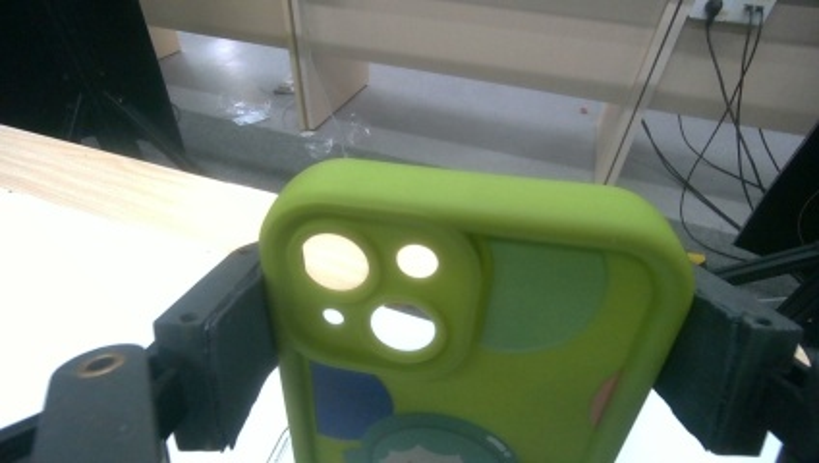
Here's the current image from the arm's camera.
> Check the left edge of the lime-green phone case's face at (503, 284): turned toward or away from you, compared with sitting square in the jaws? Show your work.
Normal (right, down, forward): (-0.14, 0.40, -0.91)
Line between the fingertips: (1.00, 0.01, 0.01)
Result: Away from me
